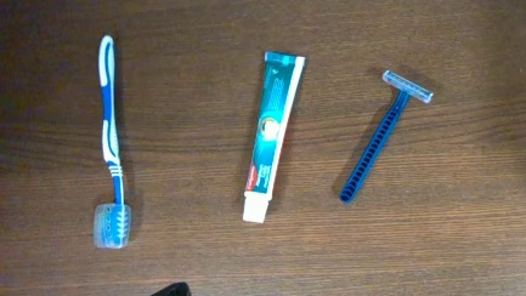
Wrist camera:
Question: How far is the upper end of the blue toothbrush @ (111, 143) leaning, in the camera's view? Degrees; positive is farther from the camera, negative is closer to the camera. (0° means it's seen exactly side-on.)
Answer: 16

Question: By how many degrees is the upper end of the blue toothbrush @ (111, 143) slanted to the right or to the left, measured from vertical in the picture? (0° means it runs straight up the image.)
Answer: 4° to the left

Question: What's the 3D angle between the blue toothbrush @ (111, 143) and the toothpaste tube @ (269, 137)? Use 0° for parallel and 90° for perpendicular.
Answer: 18°

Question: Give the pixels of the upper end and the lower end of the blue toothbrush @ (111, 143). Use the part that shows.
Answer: (104, 35) and (118, 248)

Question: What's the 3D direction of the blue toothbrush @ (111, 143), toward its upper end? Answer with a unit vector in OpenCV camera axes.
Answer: x=-0.11, y=-0.97, z=0.23

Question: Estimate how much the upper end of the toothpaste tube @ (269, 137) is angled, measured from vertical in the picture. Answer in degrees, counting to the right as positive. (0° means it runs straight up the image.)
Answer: 12

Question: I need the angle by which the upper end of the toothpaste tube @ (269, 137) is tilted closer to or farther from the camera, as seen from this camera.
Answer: 15° farther from the camera

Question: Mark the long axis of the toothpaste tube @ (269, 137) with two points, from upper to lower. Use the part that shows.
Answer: (287, 52) and (252, 221)

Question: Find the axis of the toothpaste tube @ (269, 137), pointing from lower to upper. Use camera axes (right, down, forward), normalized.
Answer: x=0.19, y=-0.96, z=0.21

